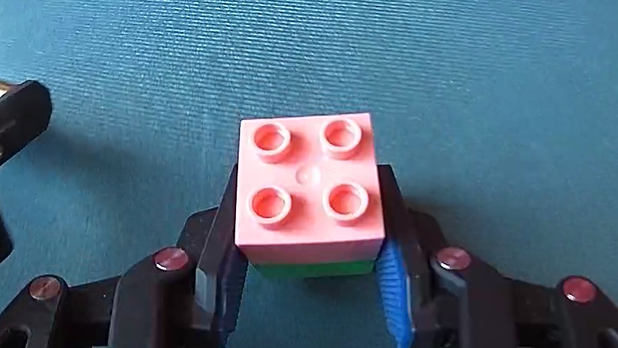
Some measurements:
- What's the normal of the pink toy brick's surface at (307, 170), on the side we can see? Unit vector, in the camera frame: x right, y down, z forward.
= x=-0.02, y=-0.40, z=-0.91
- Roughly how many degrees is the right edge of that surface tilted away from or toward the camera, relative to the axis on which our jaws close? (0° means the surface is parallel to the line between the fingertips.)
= toward by 1°
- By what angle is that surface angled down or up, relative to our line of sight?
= up by 24°
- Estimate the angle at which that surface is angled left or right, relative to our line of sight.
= left by 1°
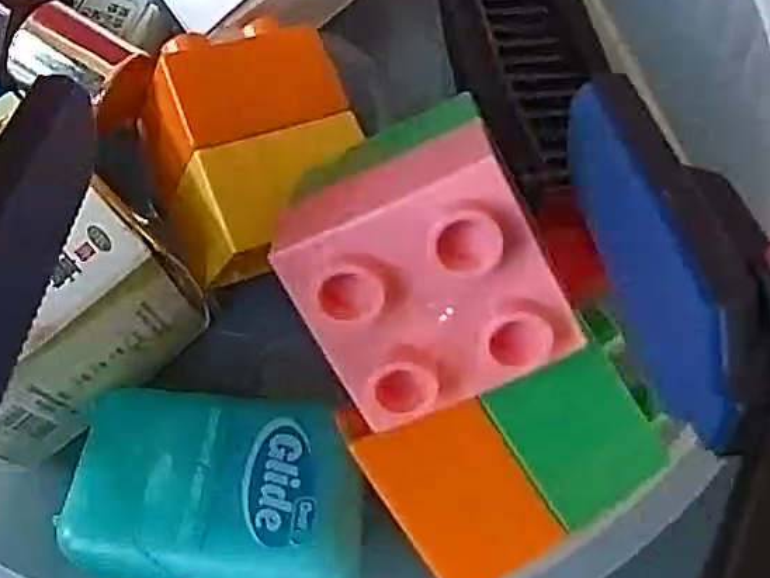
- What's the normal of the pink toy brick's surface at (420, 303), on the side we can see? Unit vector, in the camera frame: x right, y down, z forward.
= x=-0.04, y=0.34, z=-0.94
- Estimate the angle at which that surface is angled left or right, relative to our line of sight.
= 0°
